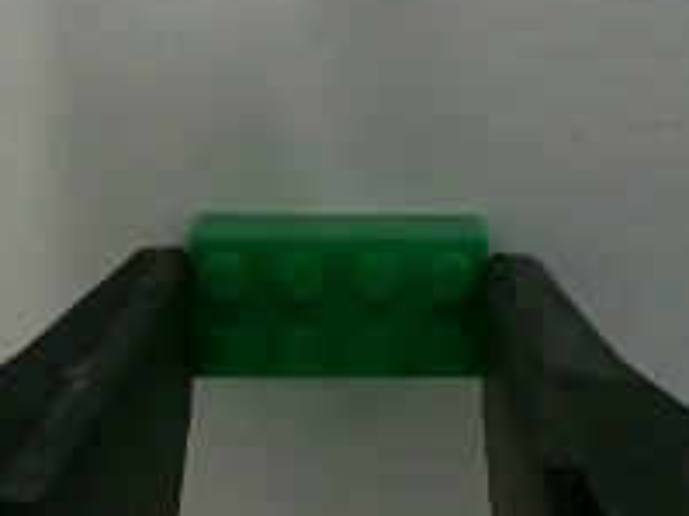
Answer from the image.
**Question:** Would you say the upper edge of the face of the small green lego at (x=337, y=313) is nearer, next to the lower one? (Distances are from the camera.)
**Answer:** yes

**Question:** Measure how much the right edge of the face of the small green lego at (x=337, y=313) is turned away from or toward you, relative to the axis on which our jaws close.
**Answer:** away from me by 3°

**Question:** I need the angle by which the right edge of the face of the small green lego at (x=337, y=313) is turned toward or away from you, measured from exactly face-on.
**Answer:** 0°

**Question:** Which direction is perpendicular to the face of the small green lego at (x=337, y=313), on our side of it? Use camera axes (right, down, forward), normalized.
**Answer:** x=0.01, y=0.21, z=-0.98

